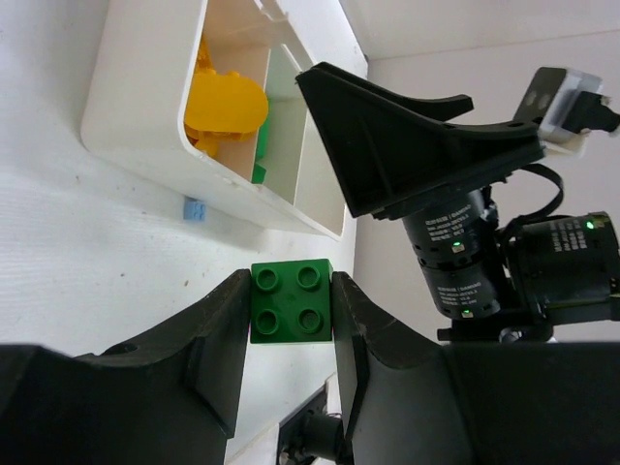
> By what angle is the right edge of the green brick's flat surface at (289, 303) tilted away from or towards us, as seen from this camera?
12° towards.
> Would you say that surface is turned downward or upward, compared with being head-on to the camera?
Up.
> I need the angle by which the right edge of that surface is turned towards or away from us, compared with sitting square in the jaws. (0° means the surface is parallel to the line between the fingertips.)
8° towards.
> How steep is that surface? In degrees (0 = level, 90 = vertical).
79°.
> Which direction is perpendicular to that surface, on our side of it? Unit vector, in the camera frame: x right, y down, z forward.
x=-0.15, y=-0.32, z=-0.94
